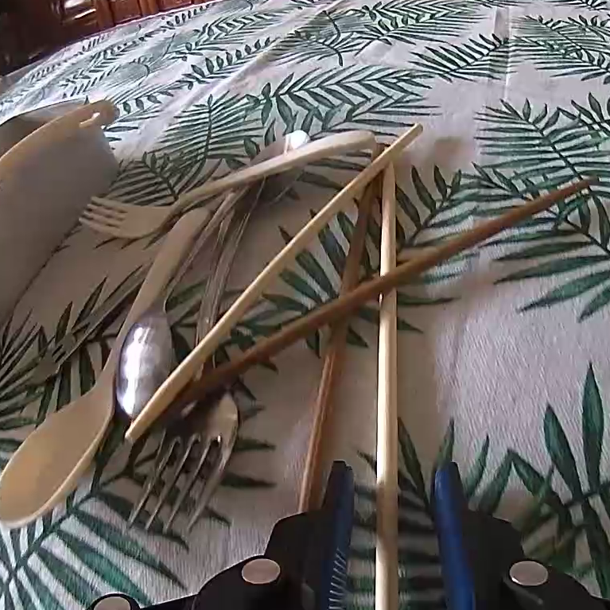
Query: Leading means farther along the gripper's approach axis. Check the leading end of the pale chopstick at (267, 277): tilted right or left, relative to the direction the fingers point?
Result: Right
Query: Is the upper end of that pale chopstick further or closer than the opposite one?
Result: Further
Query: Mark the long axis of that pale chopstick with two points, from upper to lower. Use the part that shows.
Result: (420, 125) and (128, 442)
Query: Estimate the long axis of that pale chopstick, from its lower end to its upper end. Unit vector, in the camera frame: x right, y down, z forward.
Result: [0.56, -0.67, 0.48]
